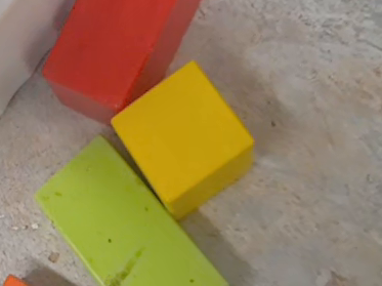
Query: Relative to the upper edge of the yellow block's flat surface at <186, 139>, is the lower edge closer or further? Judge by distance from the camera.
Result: closer
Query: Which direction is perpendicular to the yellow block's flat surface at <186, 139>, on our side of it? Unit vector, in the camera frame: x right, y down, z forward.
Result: x=-0.07, y=-0.23, z=-0.97
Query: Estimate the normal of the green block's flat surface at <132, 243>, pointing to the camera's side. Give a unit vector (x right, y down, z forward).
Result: x=-0.08, y=-0.25, z=-0.97
